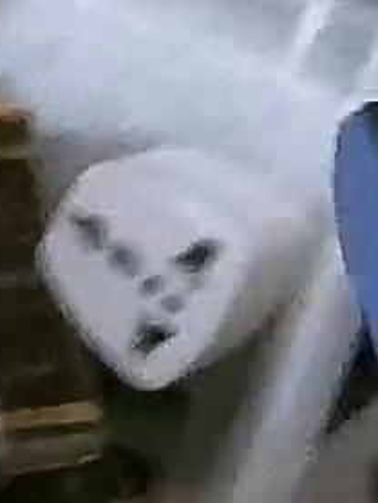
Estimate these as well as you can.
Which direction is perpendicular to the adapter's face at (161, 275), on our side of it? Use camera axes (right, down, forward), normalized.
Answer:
(-0.45, 0.10, -0.89)
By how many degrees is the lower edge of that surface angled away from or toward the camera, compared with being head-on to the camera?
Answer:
away from the camera by 7°
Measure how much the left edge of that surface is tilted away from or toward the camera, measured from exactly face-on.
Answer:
away from the camera by 29°
